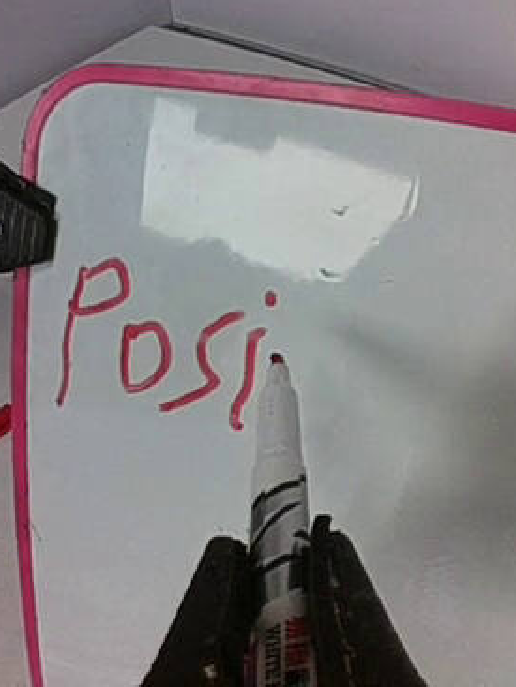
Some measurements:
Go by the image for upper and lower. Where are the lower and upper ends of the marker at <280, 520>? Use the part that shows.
<279, 686> and <279, 353>
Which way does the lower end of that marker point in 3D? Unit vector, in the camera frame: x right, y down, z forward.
[-0.03, 0.48, -0.88]
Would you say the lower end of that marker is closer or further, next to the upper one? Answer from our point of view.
closer
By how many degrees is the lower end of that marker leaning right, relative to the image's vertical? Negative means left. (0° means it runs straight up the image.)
0
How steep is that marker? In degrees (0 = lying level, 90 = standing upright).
23 degrees
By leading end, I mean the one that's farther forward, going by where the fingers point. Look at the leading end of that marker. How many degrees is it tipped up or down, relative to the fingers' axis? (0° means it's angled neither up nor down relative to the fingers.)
7 degrees down
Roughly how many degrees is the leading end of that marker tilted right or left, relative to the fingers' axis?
0 degrees
